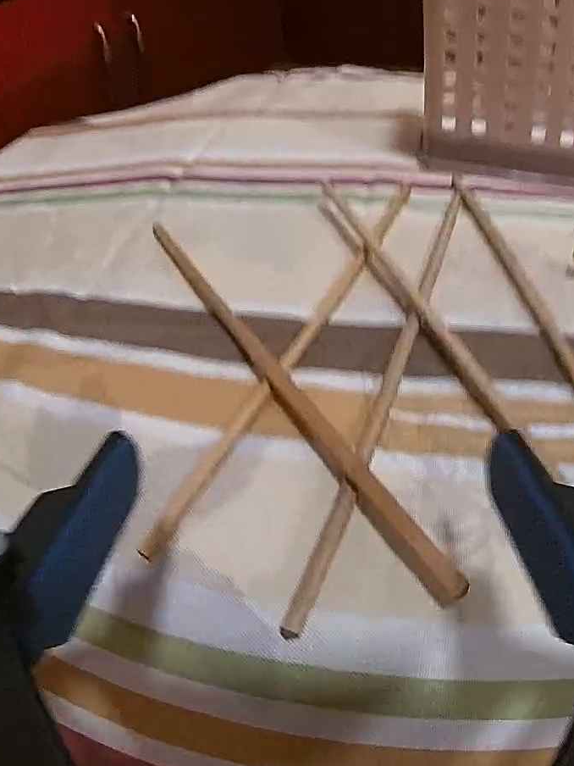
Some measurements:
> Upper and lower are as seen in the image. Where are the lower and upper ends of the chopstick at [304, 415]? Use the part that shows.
[461, 596] and [155, 224]
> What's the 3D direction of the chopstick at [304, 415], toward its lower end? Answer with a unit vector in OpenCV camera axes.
x=0.51, y=0.62, z=-0.59
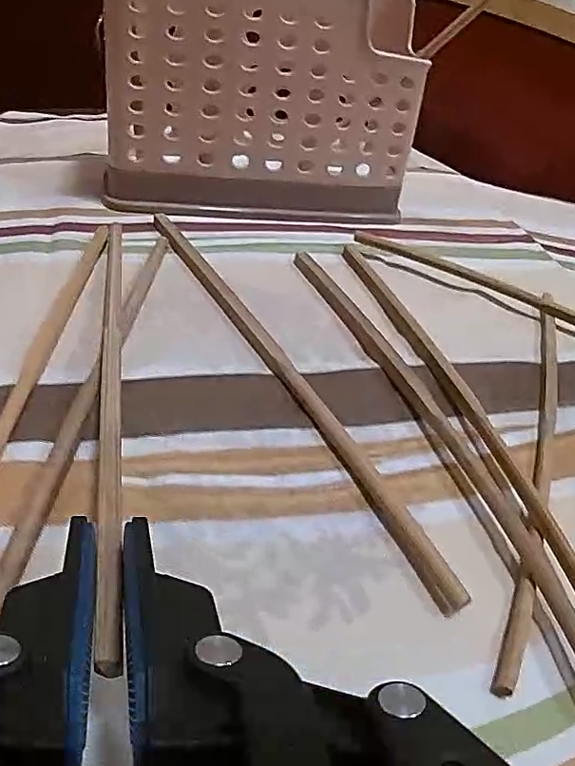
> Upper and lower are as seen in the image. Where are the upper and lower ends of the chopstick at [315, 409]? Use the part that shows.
[155, 216] and [458, 611]
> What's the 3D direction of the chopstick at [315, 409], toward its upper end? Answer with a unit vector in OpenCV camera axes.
x=-0.50, y=-0.64, z=0.59
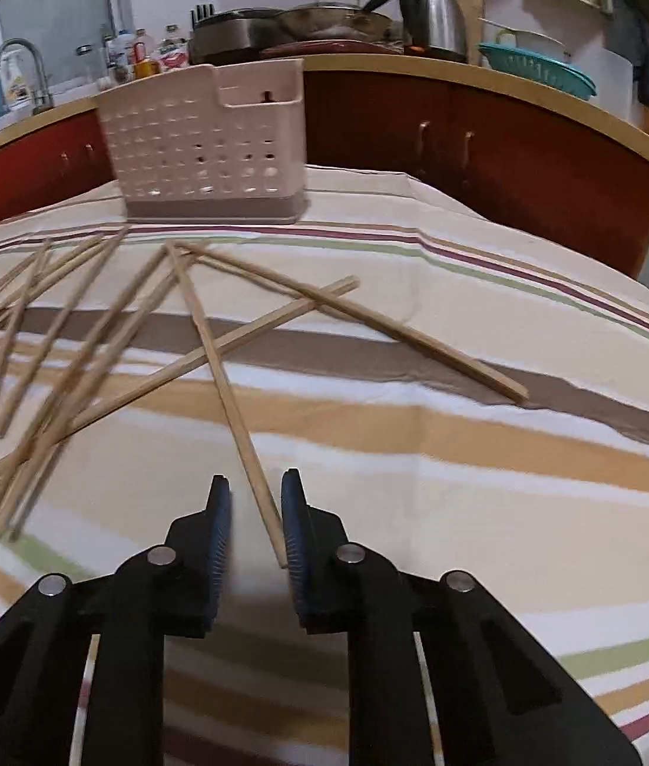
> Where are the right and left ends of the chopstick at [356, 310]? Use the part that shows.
[527, 401] and [173, 242]
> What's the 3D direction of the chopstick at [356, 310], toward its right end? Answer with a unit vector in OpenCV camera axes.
x=0.81, y=0.46, z=-0.37
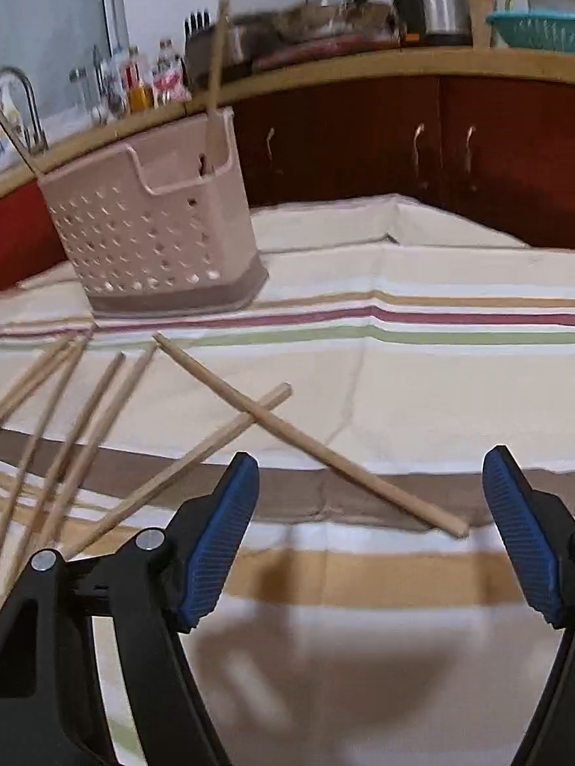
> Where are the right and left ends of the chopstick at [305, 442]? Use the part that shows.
[467, 534] and [152, 337]
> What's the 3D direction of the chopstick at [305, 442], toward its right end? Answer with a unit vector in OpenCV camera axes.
x=0.68, y=0.37, z=-0.63
